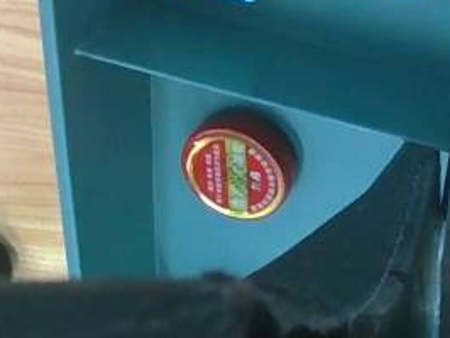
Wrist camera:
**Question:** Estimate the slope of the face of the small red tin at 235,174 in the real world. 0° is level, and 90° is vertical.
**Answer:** 4°.

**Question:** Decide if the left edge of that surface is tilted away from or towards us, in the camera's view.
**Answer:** Away from us.

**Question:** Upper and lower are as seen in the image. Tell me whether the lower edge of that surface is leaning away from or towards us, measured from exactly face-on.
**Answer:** Away from us.

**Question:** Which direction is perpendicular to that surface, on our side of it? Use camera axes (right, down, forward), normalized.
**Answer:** x=-0.39, y=0.52, z=-0.76

